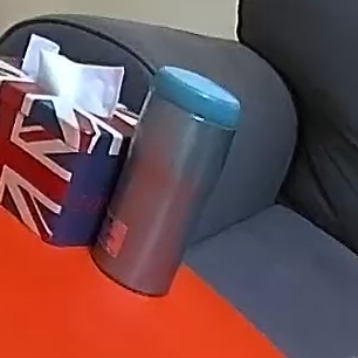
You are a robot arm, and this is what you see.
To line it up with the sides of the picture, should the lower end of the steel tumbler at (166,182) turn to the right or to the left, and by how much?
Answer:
Turn it 21 degrees right
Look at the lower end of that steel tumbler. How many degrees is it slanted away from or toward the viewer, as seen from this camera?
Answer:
17 degrees away
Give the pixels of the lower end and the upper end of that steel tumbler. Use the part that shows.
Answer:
(123,287) and (203,77)
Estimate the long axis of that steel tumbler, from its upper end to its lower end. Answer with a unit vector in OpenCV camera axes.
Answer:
x=-0.39, y=0.88, z=0.27
